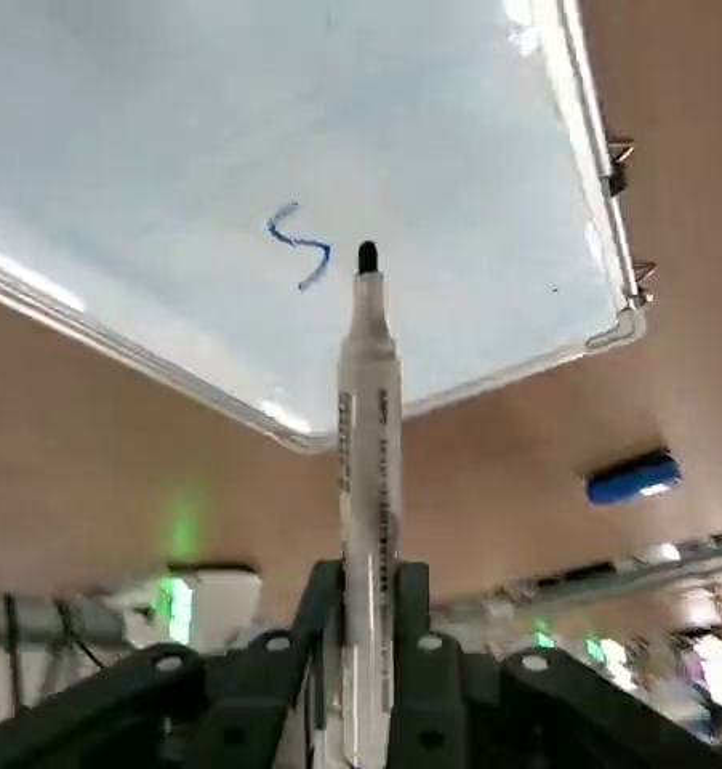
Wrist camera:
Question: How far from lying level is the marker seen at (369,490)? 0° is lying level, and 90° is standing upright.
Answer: 57°

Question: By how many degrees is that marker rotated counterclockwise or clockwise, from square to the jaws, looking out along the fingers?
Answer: 1° CW

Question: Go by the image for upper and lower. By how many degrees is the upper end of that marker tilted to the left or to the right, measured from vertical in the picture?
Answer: 0°

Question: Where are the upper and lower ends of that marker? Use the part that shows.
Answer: (372,242) and (367,768)

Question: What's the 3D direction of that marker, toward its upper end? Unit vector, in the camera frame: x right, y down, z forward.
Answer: x=0.01, y=-1.00, z=-0.05

